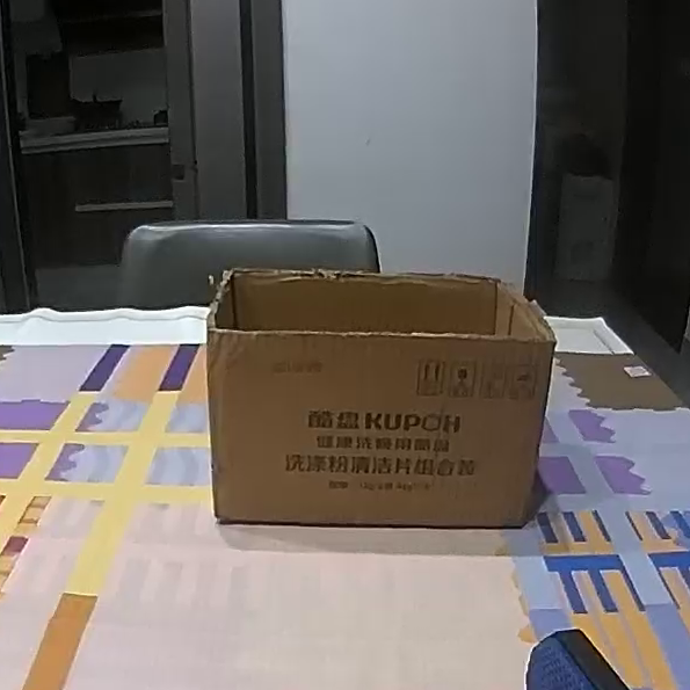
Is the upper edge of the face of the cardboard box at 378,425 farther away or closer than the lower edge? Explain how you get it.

Normal (right, down, forward): x=0.02, y=0.38, z=-0.93
Result: closer

